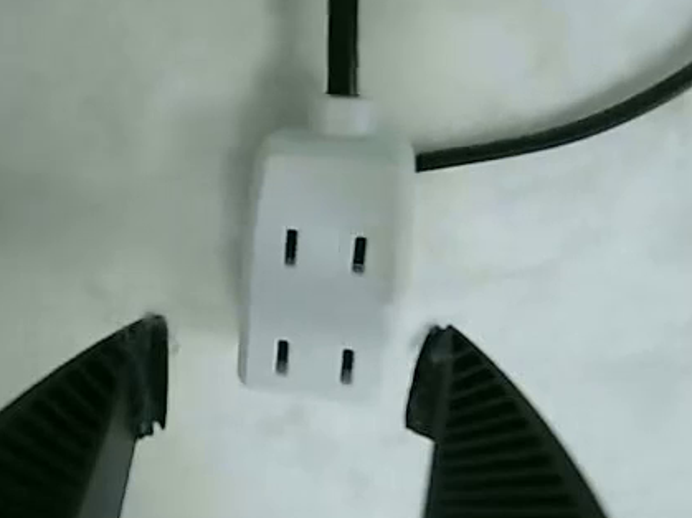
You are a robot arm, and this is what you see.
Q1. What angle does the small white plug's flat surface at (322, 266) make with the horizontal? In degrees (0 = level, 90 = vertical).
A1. 6 degrees

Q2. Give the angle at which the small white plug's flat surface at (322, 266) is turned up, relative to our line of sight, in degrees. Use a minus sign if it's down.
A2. -17

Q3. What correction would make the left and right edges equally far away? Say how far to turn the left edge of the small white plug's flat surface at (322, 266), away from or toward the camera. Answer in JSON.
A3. {"turn": "away", "degrees": 4}

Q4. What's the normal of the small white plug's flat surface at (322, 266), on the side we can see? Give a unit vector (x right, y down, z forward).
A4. (0.10, 0.29, -0.95)

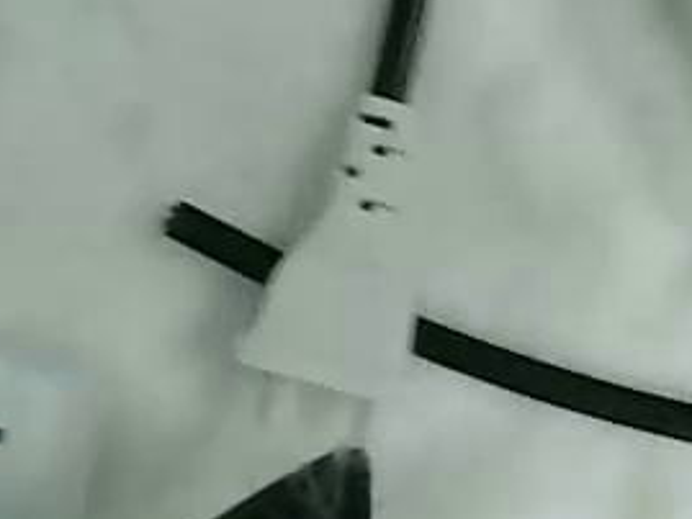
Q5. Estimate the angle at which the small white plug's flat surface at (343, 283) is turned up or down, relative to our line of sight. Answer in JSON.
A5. {"direction": "none", "degrees": 0}

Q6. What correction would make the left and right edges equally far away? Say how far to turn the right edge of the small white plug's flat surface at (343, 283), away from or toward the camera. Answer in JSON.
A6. {"turn": "away", "degrees": 4}

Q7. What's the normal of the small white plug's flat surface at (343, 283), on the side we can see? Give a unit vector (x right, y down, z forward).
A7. (-0.06, -0.02, -1.00)

